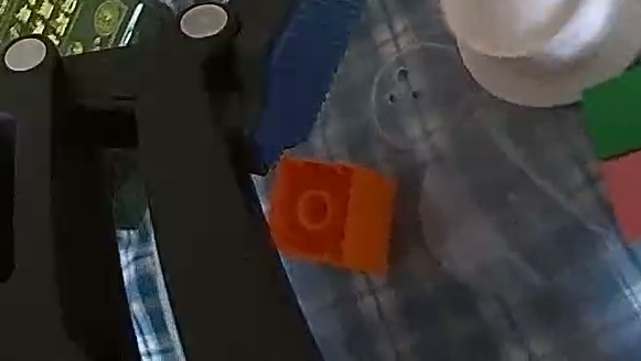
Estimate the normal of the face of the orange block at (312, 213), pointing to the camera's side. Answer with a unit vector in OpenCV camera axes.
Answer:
x=-0.64, y=-0.19, z=-0.74
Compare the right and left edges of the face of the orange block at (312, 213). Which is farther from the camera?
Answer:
left
